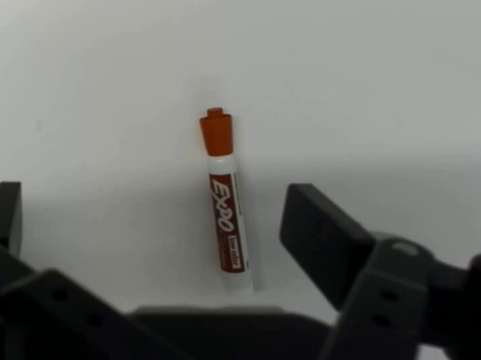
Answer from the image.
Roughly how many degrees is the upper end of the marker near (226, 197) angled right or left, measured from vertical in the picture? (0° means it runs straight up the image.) left by 7 degrees
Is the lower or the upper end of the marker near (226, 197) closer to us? the upper end
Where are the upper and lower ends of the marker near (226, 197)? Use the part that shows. (214, 107) and (238, 292)
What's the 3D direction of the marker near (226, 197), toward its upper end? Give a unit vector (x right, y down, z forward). (-0.10, -0.96, -0.27)
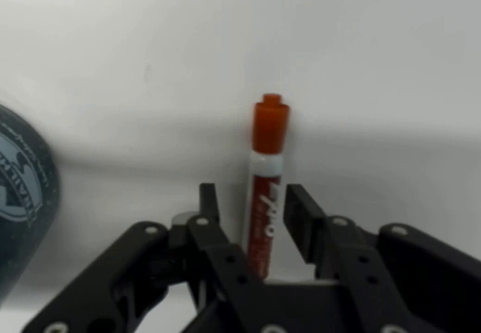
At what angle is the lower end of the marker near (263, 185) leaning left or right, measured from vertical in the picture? left by 6 degrees
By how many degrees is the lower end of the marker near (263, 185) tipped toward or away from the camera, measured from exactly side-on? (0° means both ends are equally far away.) away from the camera by 18 degrees
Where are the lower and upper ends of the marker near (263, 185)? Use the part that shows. (253, 277) and (273, 94)
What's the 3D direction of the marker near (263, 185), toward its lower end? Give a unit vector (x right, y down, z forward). (-0.08, 0.96, 0.25)
